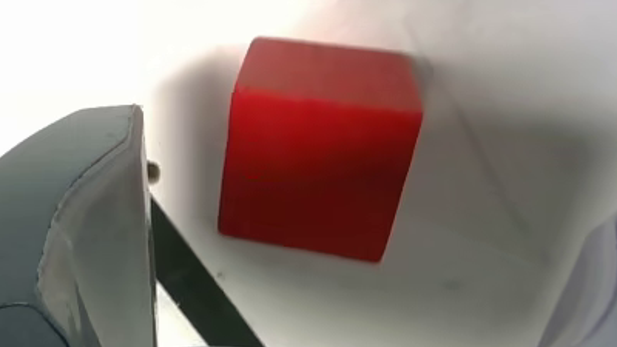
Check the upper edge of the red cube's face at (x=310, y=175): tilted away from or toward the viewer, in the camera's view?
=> Toward.
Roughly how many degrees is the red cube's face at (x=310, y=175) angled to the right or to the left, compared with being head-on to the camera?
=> 5 degrees left.
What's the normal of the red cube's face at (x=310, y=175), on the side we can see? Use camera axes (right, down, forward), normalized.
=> [-0.08, 0.45, -0.89]
